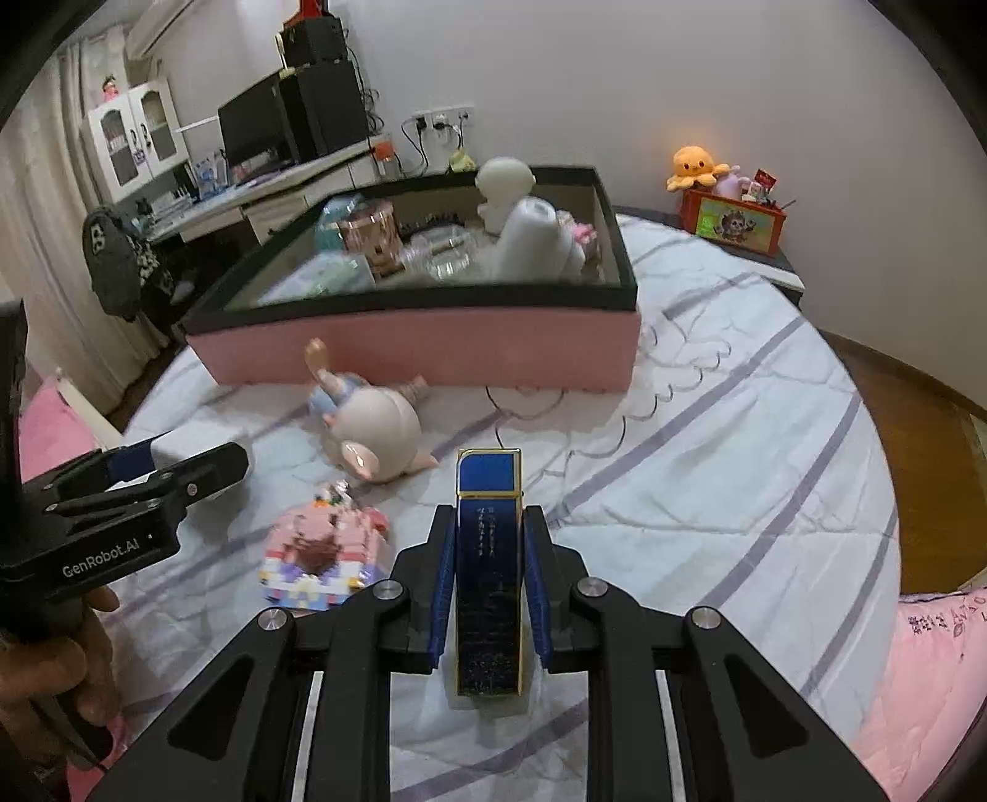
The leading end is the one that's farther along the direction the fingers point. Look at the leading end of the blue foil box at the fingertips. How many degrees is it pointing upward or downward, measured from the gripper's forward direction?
Upward by 56°
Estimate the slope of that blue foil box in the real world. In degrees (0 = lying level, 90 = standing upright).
20°
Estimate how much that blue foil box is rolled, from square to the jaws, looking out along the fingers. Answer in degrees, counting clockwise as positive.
-1
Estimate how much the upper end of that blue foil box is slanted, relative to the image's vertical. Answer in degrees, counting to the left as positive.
1
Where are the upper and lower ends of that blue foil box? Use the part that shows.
(487, 449) and (490, 695)
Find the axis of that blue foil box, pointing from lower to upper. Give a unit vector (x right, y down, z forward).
[-0.02, -0.92, 0.38]
